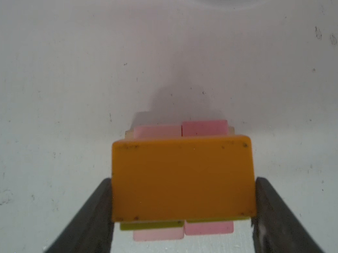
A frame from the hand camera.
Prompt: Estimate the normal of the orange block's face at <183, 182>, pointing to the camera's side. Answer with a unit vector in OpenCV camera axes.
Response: x=-0.07, y=-0.01, z=-1.00

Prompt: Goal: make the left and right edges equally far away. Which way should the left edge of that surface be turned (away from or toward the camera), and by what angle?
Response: turn it 1 degree toward the camera

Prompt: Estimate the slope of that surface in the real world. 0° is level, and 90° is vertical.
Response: 3 degrees

